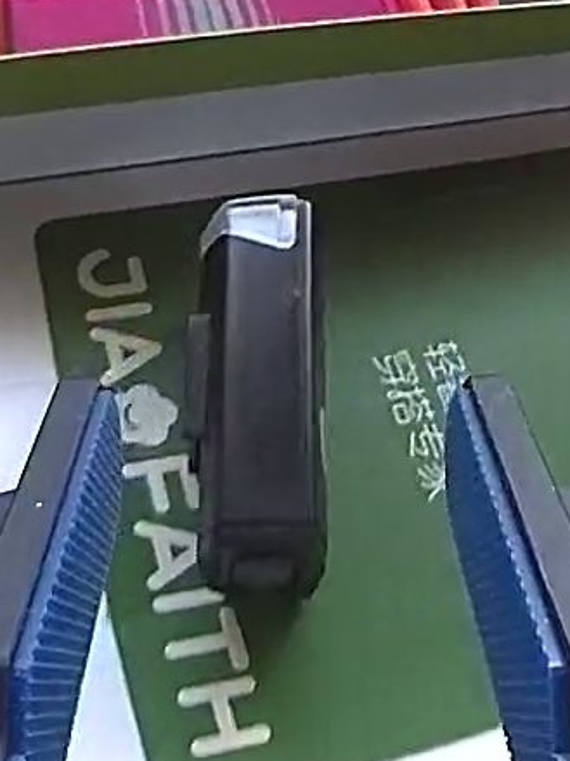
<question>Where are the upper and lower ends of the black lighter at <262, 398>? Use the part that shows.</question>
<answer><258, 195> and <266, 600></answer>
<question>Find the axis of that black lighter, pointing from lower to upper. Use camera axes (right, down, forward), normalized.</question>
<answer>[-0.03, -0.88, 0.47]</answer>
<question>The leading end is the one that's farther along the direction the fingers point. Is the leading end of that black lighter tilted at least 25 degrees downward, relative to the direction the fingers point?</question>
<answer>No</answer>
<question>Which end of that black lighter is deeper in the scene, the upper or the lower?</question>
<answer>Upper</answer>
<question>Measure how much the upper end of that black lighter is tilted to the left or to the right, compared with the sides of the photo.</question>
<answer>Left by 1 degree</answer>
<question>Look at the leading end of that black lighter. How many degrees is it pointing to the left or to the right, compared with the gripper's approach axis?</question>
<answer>Left by 1 degree</answer>
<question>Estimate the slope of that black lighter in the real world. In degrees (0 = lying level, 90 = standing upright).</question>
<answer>2 degrees</answer>
